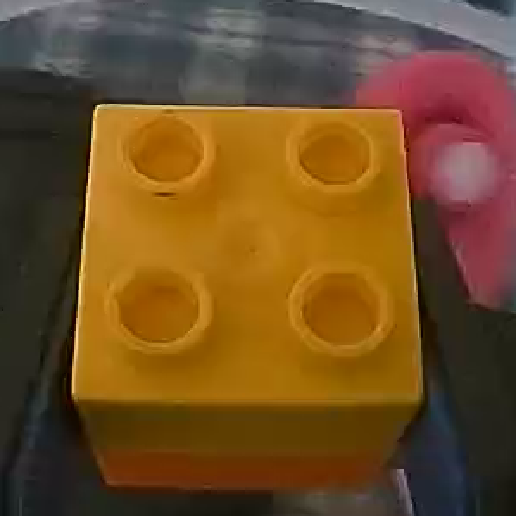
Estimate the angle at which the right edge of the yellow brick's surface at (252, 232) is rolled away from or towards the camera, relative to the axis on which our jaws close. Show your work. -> Normal (right, down, forward): x=0.02, y=-0.39, z=-0.92
Line between the fingertips: x=1.00, y=0.00, z=0.02
Result: 0°
